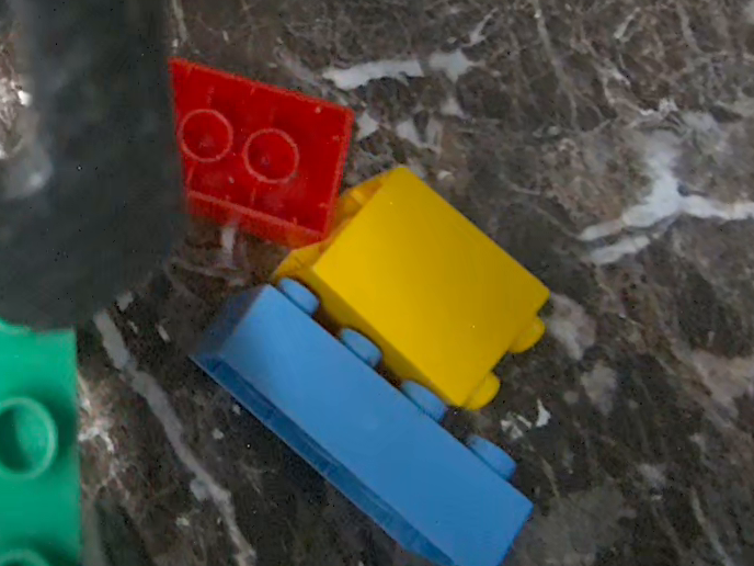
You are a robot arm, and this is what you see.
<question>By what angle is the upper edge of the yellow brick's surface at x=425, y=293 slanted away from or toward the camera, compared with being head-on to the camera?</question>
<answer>5° away</answer>
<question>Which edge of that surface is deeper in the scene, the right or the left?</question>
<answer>Right</answer>
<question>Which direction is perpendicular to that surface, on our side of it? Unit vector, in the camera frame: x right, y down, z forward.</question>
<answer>x=0.40, y=-0.09, z=-0.91</answer>
